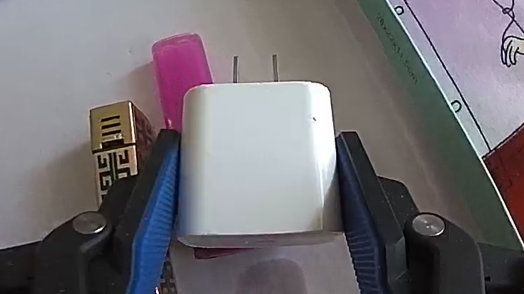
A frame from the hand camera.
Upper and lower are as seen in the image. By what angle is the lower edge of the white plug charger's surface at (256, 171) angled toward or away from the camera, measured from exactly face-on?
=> 15 deg toward the camera.
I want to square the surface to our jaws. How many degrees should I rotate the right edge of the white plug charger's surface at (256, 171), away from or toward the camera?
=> Turn it 1 deg away from the camera.
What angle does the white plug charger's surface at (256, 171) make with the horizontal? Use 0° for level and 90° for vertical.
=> 7 deg.
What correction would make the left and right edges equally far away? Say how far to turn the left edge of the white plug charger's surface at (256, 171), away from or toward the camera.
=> Turn it 1 deg toward the camera.
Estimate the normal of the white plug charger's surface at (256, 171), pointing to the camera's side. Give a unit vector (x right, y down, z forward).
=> [0.00, -0.31, -0.95]
